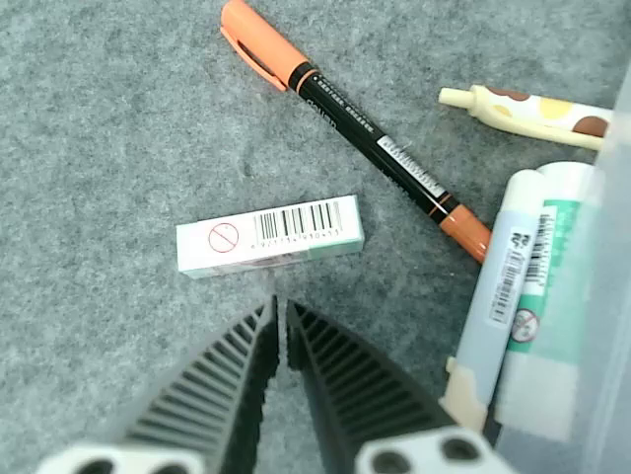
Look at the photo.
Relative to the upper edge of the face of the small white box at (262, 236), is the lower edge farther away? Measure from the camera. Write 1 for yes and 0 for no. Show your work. Normal (right, down, forward): [-0.06, -0.24, -0.97]
Result: 0
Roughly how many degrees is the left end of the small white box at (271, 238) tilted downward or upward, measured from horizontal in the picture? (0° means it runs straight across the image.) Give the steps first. Ends: left (176, 253); right (361, 224)
Result: Downward by 9°.
